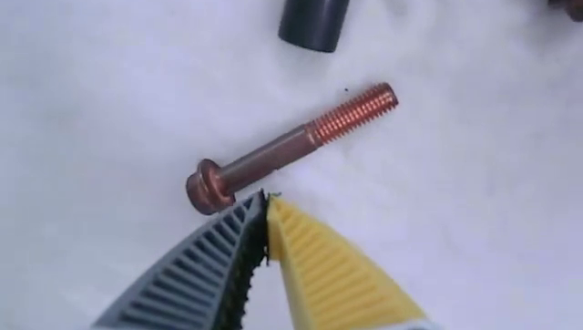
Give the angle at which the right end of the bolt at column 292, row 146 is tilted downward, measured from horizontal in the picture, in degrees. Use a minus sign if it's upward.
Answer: -28
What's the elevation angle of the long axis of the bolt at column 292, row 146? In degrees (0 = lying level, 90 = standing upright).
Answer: 0 degrees
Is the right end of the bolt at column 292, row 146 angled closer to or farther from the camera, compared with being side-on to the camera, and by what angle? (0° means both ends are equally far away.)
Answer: 15 degrees closer to the camera
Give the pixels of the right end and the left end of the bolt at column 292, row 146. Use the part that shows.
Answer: column 394, row 92 and column 190, row 201
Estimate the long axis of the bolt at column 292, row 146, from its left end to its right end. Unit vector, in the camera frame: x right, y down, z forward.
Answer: (0.86, -0.45, -0.26)
